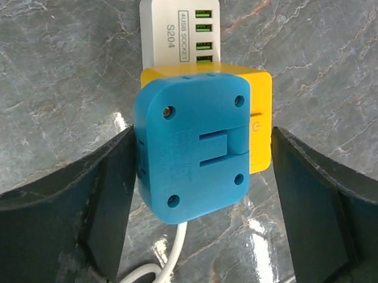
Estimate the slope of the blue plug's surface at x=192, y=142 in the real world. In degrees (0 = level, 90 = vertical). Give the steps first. Normal (right, down, forward): [0.45, 0.27, -0.85]
Up: [0.38, 0.31, -0.87]
Result: 5°
